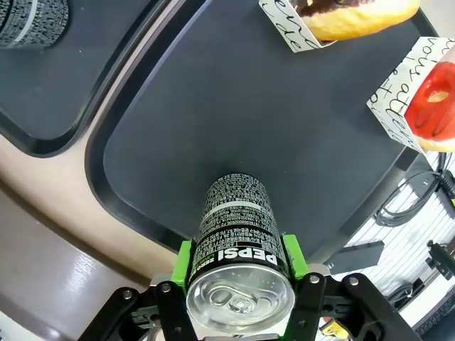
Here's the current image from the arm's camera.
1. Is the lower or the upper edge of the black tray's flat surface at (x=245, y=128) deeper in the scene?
The lower edge.
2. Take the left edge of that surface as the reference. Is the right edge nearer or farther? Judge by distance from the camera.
Farther.
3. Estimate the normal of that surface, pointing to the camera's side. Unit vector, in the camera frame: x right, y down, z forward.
(0.08, 0.37, -0.92)
